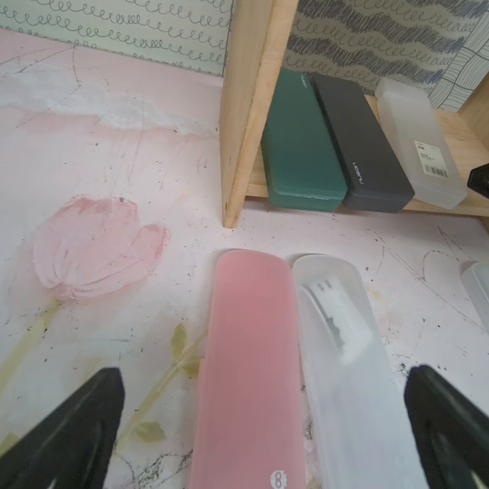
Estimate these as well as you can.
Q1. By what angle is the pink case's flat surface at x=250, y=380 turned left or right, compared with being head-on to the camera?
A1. 13 deg right.

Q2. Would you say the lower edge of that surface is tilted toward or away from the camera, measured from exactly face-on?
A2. Toward.

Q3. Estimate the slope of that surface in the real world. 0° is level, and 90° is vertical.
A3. 1 deg.

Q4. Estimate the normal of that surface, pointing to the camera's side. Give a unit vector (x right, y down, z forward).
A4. (0.21, -0.57, -0.80)

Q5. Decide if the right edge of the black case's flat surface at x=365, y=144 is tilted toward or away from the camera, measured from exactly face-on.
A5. Away.

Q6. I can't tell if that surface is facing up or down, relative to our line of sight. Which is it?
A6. Up.

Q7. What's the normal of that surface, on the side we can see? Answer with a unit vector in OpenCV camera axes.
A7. (0.19, -0.54, -0.82)

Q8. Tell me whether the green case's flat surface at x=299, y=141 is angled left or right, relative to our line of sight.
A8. Right.

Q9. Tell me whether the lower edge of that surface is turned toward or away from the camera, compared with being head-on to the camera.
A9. Toward.

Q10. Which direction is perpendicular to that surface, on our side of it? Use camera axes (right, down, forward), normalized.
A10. (0.17, -0.54, -0.82)

